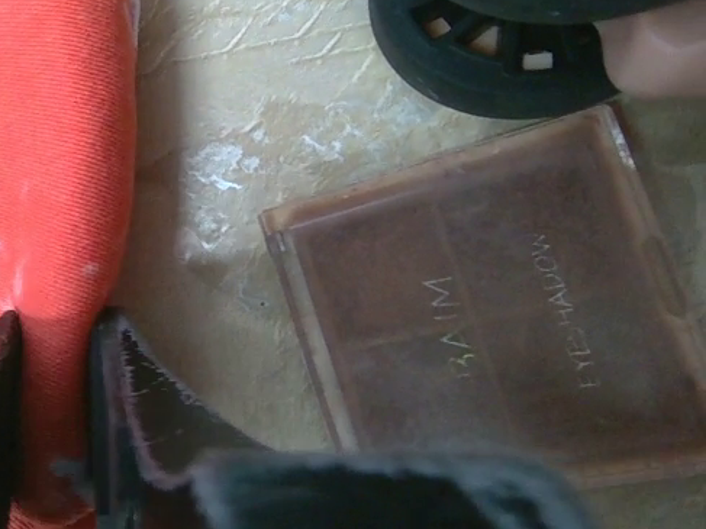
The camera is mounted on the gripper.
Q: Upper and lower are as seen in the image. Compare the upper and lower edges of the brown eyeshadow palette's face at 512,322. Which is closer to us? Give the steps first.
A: Normal (right, down, forward): x=-0.02, y=0.10, z=-0.99
Result: Upper
